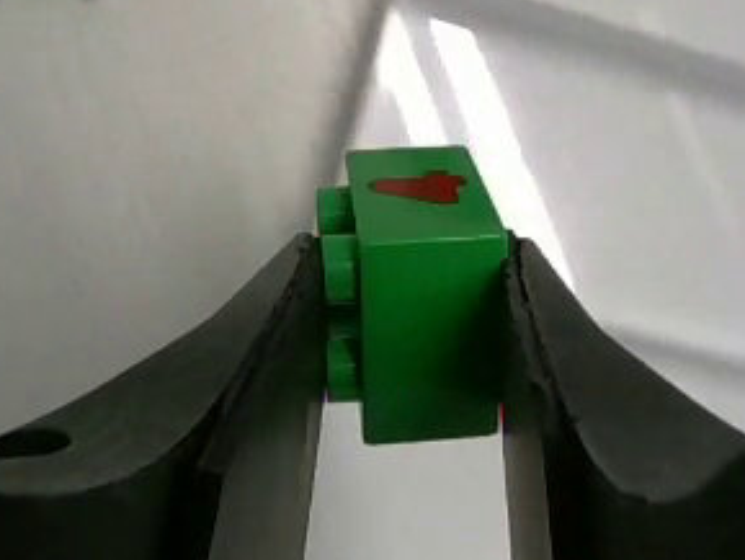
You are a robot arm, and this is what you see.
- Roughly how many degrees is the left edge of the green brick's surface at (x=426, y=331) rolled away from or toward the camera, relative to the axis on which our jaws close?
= 6° toward.
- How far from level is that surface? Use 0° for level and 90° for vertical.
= 22°.
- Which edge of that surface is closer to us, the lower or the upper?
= Upper.
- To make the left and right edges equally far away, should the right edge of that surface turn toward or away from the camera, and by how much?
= Turn it 5° toward the camera.
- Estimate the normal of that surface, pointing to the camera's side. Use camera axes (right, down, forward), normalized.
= (0.03, 0.43, -0.90)
